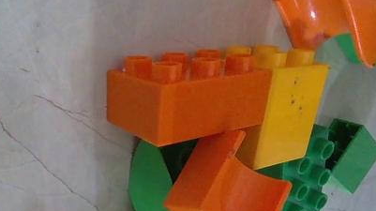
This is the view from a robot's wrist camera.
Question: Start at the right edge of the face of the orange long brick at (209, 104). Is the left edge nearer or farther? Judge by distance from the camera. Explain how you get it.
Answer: Normal (right, down, forward): (0.66, 0.21, -0.73)
Result: nearer

